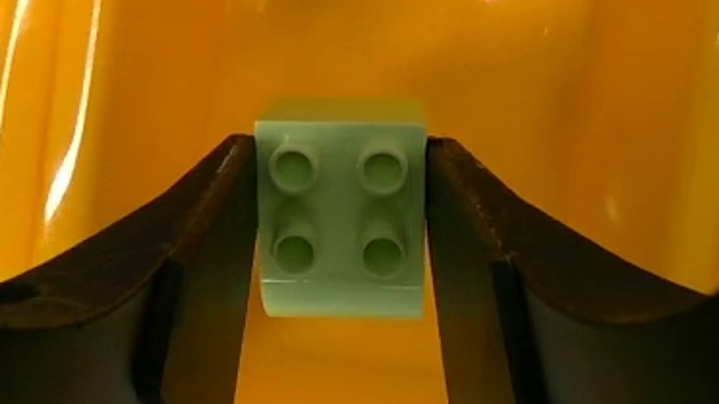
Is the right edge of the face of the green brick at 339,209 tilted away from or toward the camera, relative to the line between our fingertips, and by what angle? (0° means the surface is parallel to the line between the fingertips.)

toward by 4°

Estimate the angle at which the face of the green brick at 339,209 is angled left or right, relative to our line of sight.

left by 5°

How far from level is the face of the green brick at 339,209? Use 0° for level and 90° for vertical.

7°

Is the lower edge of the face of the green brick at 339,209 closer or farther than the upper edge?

farther

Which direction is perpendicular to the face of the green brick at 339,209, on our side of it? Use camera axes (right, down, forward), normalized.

(-0.06, 0.36, -0.93)

